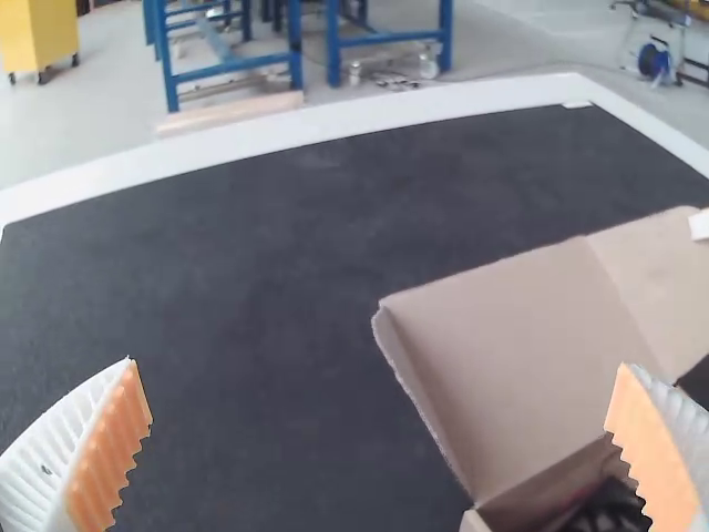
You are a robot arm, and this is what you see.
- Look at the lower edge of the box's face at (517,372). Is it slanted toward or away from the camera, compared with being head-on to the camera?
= Toward.
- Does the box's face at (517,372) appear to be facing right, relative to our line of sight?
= Yes.
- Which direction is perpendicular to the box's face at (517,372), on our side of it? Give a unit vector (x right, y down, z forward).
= (0.20, -0.45, -0.87)
